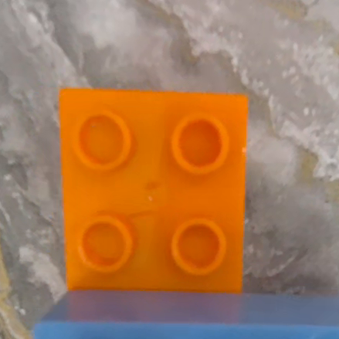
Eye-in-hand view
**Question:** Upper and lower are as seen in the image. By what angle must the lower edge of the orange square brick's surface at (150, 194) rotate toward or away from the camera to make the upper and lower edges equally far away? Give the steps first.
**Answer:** Normal (right, down, forward): (-0.05, 0.01, -1.00)
Result: turn it 3 degrees toward the camera

